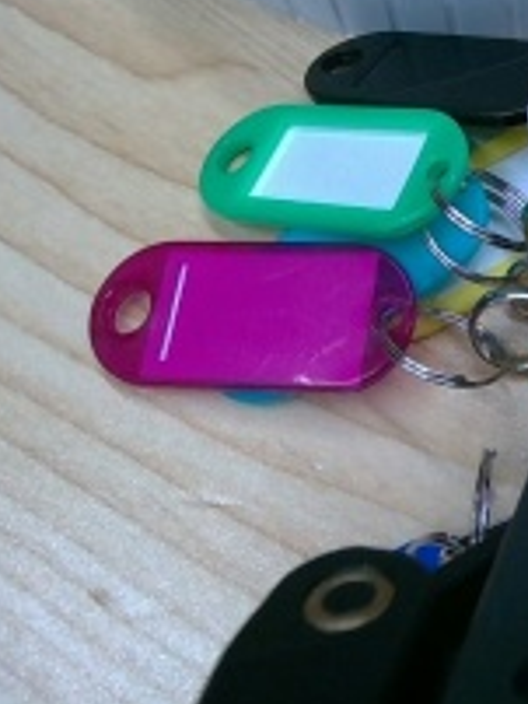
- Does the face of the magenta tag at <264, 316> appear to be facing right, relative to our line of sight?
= no
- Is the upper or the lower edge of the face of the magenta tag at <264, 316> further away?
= upper
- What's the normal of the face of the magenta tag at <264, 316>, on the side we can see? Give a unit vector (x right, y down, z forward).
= [-0.47, -0.25, -0.85]
